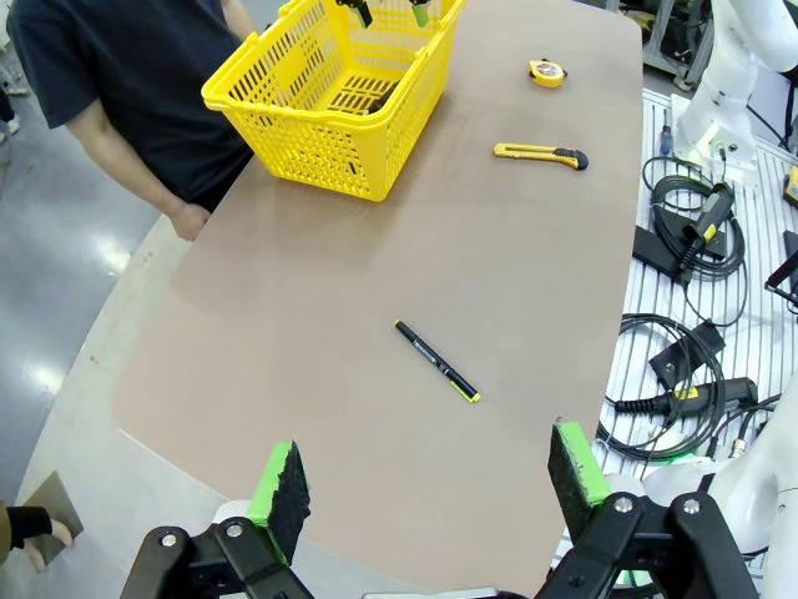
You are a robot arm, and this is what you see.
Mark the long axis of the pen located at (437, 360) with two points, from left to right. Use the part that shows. (396, 321) and (477, 400)
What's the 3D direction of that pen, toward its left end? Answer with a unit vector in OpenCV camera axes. [-0.68, -0.65, 0.35]
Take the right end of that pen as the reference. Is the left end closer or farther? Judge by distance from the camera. Farther.
